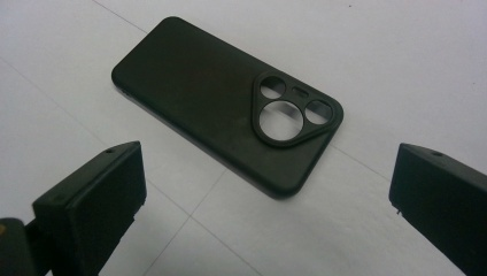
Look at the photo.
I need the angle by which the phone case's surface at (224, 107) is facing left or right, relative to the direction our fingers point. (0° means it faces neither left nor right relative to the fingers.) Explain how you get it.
Normal (right, down, forward): x=-0.07, y=-0.35, z=-0.94
Fingers: x=-0.01, y=-0.31, z=0.95
Result: 6° left
